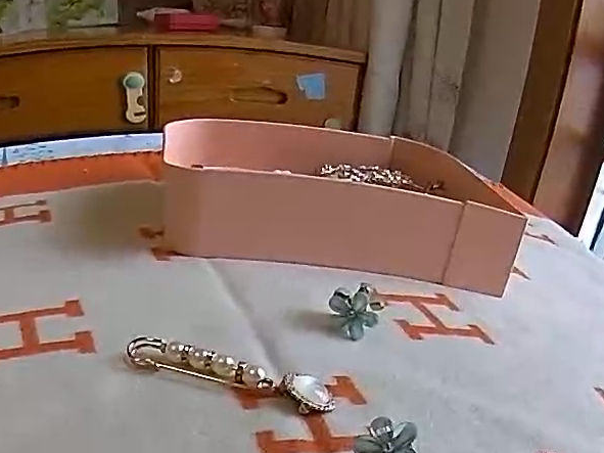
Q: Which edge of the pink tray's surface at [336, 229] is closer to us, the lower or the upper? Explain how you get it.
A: Normal (right, down, forward): x=0.15, y=0.36, z=-0.92
Result: upper
